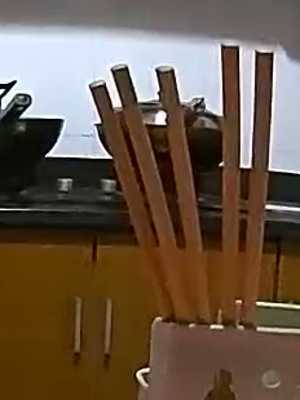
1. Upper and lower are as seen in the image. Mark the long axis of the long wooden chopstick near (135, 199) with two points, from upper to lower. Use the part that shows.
(94, 82) and (172, 318)
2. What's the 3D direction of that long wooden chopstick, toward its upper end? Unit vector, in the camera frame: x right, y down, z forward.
x=-0.26, y=-0.88, z=-0.40
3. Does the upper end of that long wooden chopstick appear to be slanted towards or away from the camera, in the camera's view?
towards the camera
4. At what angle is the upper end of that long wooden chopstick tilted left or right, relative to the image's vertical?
left by 18 deg
